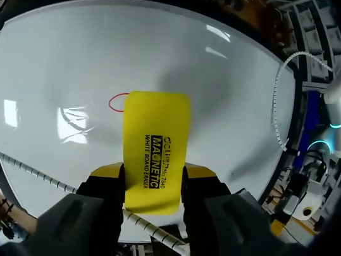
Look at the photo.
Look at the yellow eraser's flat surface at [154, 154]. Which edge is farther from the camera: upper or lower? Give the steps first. Normal (right, down, forward): x=0.14, y=0.12, z=-0.98
Result: lower
